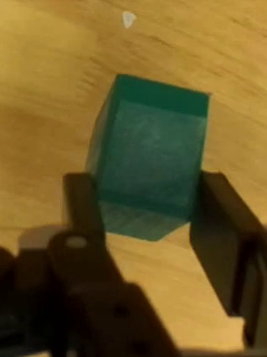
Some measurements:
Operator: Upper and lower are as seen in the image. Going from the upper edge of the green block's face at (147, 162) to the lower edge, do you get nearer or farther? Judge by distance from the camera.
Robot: Nearer.
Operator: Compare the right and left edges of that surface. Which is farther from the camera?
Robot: The right edge.
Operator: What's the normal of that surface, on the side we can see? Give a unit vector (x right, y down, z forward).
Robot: x=0.19, y=-0.12, z=-0.97
